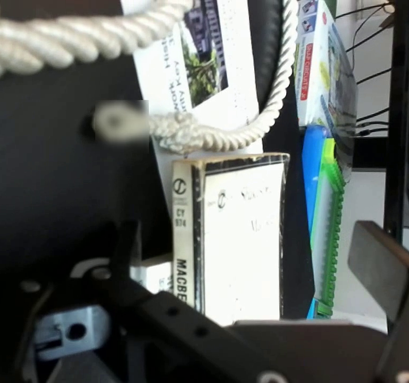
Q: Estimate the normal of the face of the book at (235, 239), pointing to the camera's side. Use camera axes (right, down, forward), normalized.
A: x=0.84, y=0.10, z=-0.53
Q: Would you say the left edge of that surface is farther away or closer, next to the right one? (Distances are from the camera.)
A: Closer.
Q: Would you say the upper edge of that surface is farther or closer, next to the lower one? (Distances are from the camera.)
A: Closer.
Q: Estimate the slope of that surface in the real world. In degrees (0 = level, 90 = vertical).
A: 5°.
